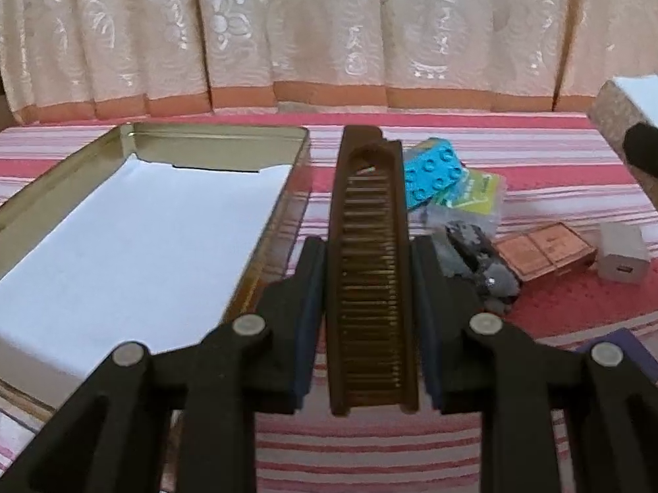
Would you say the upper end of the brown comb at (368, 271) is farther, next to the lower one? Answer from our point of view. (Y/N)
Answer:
Y
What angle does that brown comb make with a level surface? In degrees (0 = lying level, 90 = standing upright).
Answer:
26°
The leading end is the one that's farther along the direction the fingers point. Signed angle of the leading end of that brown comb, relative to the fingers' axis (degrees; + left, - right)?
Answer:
1
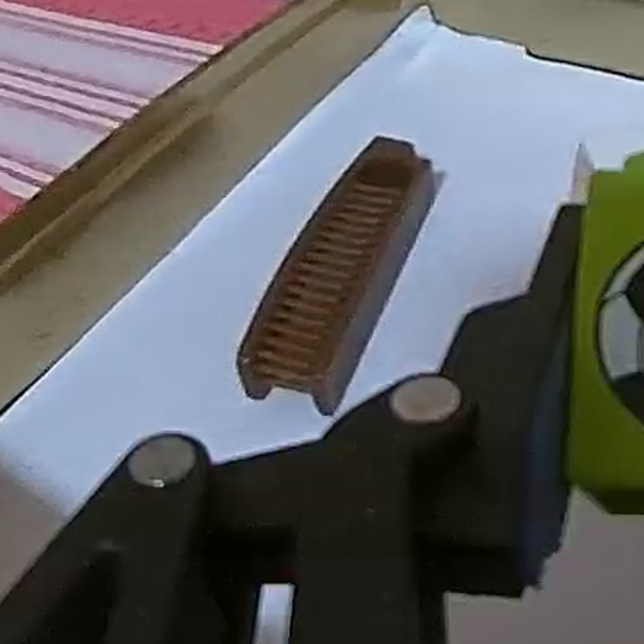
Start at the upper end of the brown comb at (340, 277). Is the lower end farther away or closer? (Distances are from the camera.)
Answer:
closer
